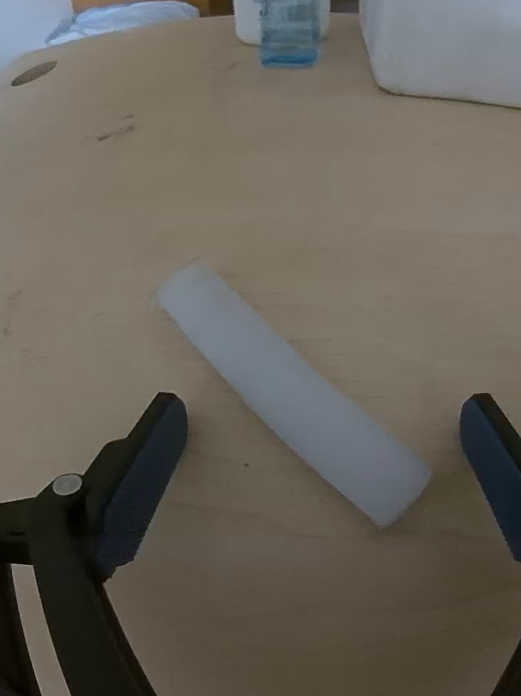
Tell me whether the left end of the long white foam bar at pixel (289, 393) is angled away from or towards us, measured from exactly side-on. away from us
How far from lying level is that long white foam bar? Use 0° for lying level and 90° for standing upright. 1 deg
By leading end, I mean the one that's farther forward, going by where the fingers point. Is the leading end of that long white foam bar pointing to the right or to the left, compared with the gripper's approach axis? to the left
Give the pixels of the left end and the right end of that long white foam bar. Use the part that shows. (174, 273) and (411, 505)
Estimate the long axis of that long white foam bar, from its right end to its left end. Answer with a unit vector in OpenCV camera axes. [-0.63, -0.62, 0.47]
